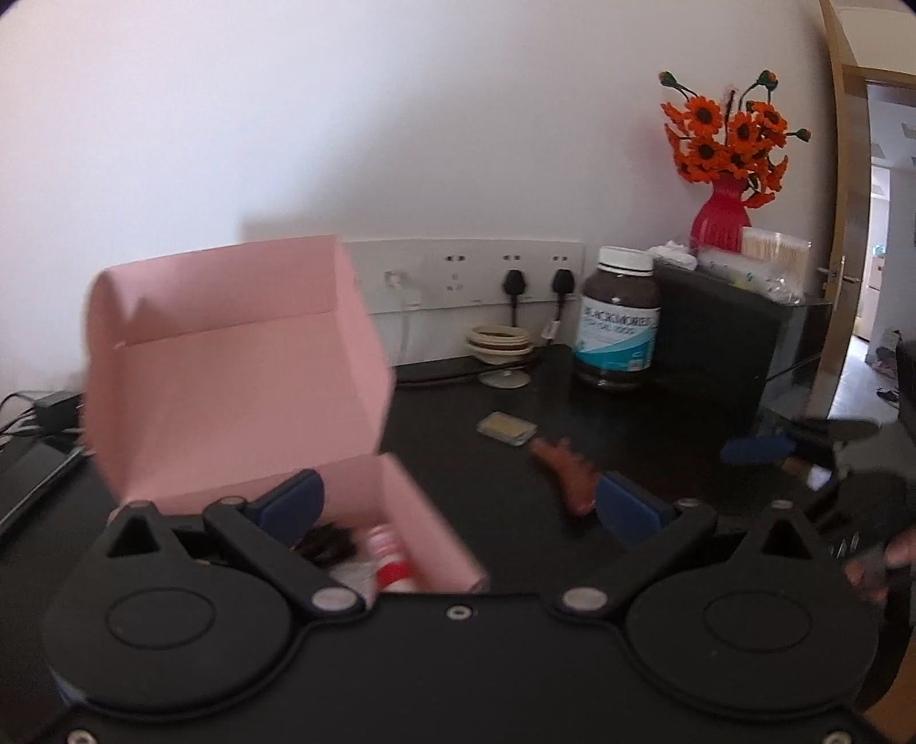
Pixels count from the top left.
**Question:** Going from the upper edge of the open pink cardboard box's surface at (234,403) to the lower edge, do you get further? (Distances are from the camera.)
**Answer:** No

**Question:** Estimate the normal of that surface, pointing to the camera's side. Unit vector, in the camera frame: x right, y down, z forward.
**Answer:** x=0.31, y=-0.52, z=-0.80

